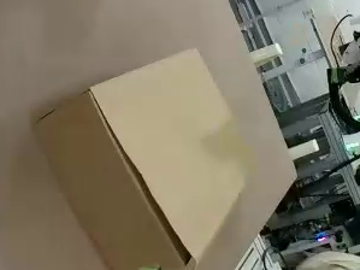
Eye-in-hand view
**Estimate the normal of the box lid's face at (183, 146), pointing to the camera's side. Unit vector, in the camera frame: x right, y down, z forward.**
[0.81, -0.34, -0.49]

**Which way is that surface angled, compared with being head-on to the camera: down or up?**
up

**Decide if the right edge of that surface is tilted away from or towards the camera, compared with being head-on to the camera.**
away

